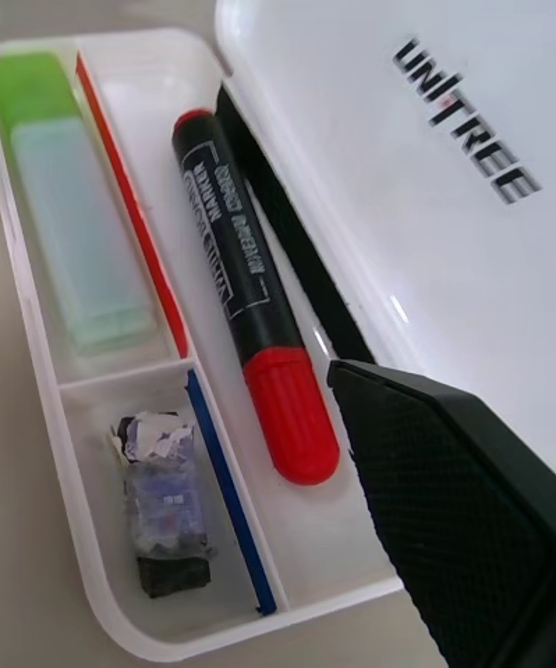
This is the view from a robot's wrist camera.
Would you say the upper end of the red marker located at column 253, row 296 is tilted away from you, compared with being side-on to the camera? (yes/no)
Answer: yes
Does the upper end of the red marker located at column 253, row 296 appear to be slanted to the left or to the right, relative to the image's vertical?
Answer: to the left
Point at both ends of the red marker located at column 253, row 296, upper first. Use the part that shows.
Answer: column 189, row 112 and column 317, row 484
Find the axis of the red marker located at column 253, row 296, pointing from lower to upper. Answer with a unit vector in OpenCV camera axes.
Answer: (-0.30, -0.88, 0.37)
